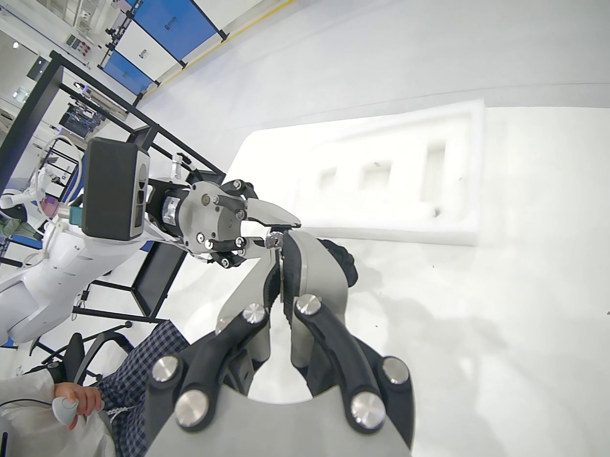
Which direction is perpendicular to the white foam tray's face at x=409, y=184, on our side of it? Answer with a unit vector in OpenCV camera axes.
[-0.53, -0.39, -0.76]

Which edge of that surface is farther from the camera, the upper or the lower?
the upper edge

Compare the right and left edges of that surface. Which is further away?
the left edge

